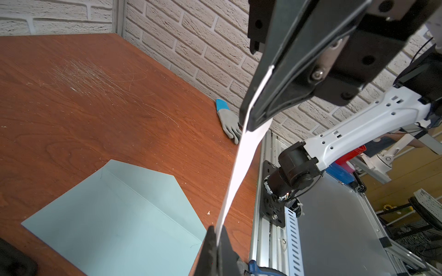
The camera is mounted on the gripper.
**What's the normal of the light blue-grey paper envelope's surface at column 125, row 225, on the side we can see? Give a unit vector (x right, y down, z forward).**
[0.47, -0.67, -0.58]

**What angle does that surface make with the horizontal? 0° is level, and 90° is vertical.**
0°

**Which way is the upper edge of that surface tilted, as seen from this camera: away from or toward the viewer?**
away

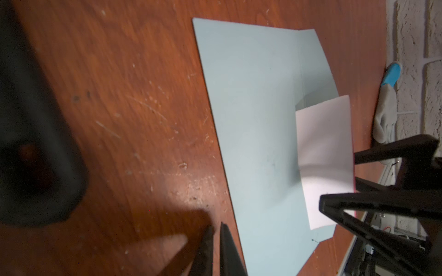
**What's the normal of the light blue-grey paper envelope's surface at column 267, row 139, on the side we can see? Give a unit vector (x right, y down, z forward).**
[0.57, 0.00, -0.82]

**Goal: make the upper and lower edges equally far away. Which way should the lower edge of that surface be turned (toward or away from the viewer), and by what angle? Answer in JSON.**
{"turn": "toward", "degrees": 1}

